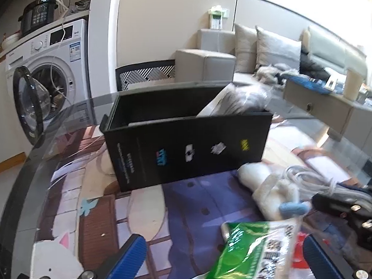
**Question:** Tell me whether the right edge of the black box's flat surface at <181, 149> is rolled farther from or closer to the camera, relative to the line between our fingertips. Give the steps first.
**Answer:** Normal (right, down, forward): (0.24, 0.47, -0.85)
Line between the fingertips: (0.98, -0.01, -0.20)
Result: Farther

